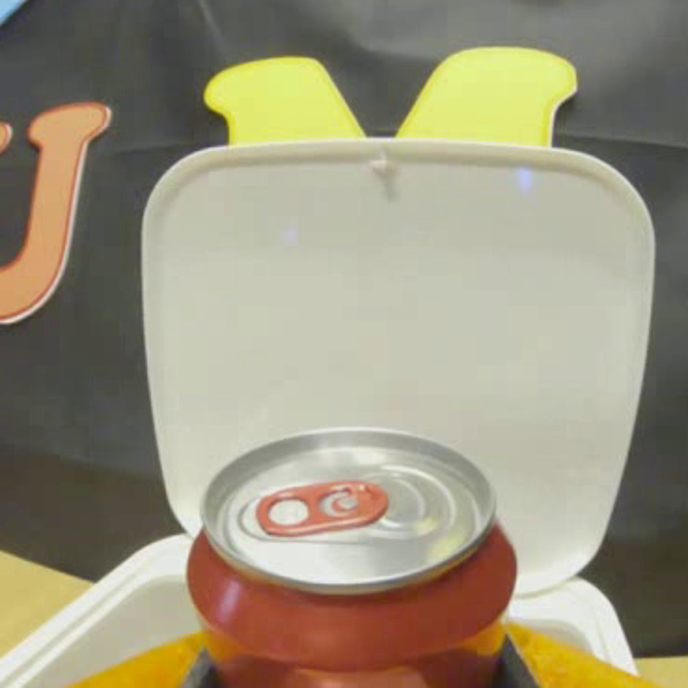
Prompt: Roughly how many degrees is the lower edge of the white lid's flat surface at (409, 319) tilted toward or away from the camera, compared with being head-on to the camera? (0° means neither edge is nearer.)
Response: 7° away

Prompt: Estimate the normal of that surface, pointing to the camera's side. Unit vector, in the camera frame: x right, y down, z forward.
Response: x=-0.21, y=0.17, z=-0.96

